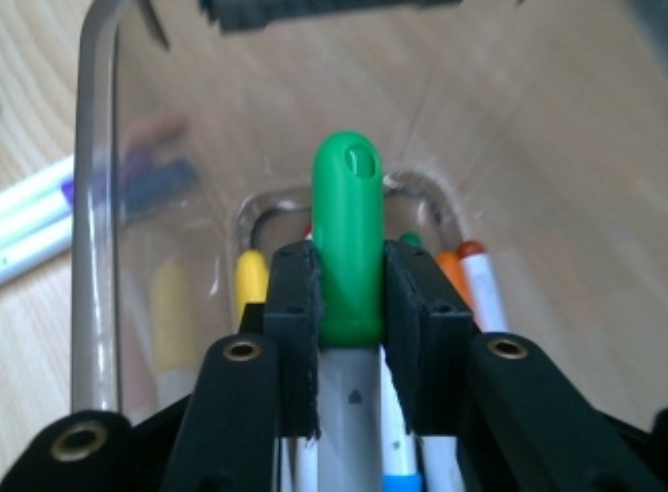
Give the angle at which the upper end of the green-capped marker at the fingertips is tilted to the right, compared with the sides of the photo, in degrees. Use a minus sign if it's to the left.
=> -1
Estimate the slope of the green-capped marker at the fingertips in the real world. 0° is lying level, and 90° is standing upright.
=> 8 degrees
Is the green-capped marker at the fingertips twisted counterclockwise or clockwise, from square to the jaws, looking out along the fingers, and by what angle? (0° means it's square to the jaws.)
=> Counterclockwise by 1 degree
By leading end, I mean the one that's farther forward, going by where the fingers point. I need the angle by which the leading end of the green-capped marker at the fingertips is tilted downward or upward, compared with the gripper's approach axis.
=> Upward by 60 degrees
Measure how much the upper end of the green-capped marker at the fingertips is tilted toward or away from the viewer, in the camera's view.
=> Away from the viewer by 14 degrees
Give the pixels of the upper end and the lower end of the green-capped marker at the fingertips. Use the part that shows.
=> (347, 131) and (352, 345)
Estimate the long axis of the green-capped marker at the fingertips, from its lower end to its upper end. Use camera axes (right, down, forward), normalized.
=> x=-0.02, y=-0.98, z=0.21
